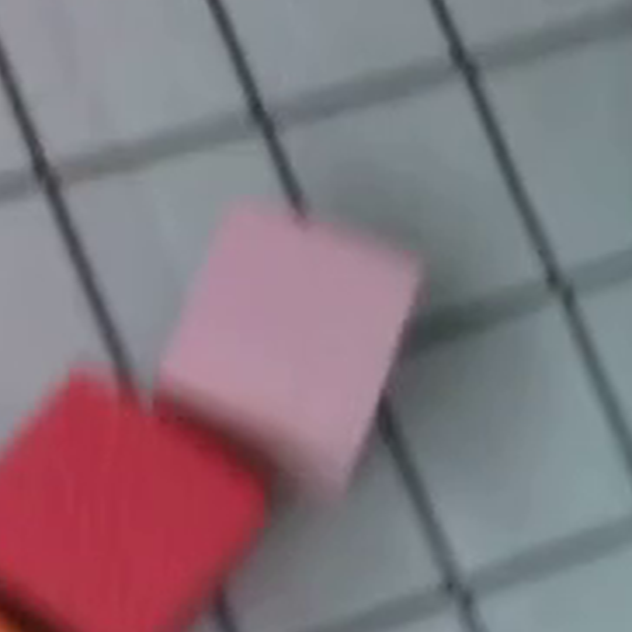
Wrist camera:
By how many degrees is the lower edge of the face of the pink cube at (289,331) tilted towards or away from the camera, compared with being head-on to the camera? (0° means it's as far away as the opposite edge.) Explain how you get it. Normal (right, down, forward): (0.06, -0.35, -0.93)
Result: 20° towards the camera.
